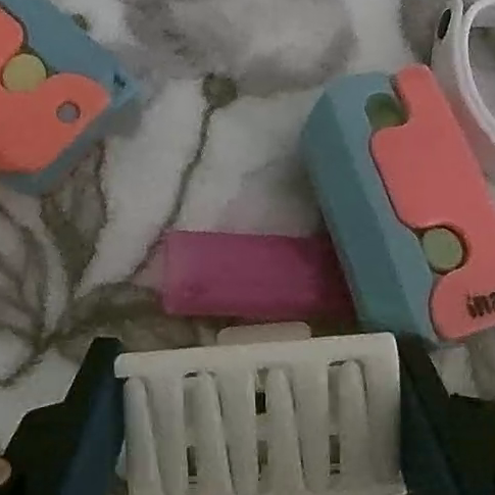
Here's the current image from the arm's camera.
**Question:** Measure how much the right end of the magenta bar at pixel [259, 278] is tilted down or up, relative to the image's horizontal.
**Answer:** 4 degrees down

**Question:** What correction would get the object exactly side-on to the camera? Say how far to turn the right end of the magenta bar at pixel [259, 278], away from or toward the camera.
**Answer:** turn it 12 degrees toward the camera

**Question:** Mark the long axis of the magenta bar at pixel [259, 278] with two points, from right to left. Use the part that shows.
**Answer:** [357, 284] and [160, 271]

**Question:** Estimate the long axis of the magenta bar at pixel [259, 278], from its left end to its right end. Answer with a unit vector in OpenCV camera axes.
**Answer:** x=0.98, y=0.07, z=0.18

